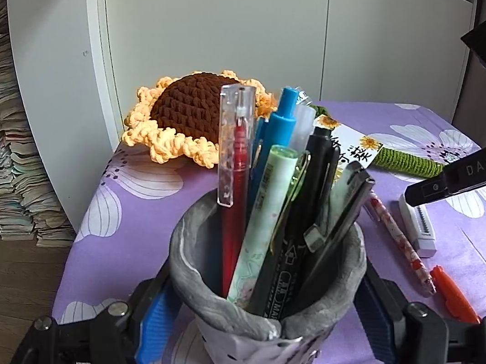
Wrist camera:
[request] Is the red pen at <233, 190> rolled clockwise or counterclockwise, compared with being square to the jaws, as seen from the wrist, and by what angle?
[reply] 5° clockwise
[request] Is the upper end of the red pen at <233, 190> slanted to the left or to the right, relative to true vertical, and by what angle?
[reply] 7° to the right
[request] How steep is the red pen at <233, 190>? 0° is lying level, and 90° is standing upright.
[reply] 69°
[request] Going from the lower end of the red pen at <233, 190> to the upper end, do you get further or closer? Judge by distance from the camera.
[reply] Closer
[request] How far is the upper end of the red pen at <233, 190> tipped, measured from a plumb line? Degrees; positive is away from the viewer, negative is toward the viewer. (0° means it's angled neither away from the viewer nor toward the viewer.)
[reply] 20
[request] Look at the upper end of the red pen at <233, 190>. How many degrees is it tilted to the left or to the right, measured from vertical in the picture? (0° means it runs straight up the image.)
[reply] 3° to the right
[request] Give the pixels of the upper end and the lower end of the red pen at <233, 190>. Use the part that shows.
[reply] <241, 83> and <229, 297>
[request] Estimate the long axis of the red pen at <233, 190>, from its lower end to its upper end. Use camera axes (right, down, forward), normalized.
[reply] x=0.07, y=-0.96, z=-0.28
